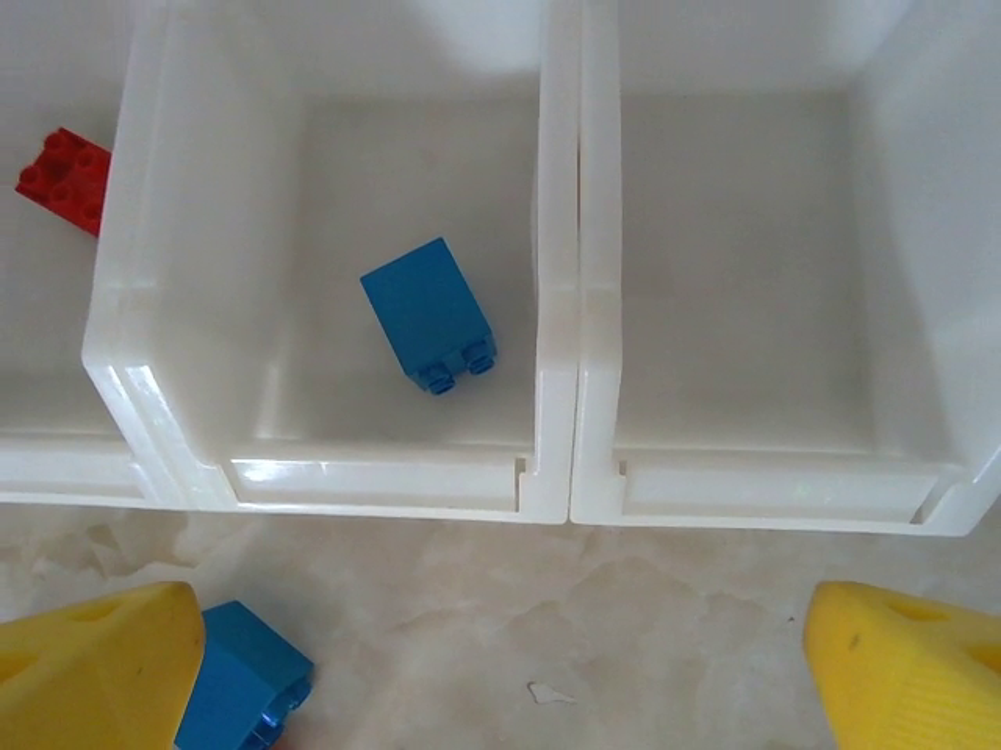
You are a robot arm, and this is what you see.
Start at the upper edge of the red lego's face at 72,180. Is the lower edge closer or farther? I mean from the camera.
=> closer
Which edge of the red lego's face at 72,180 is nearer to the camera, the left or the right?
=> right
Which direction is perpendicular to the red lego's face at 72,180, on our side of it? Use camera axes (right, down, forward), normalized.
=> (-0.13, -0.18, -0.97)
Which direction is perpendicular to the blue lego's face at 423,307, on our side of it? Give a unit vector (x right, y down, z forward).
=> (-0.08, -0.15, -0.99)
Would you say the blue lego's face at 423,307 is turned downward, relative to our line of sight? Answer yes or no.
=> no
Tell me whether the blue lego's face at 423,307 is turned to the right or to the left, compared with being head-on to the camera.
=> left
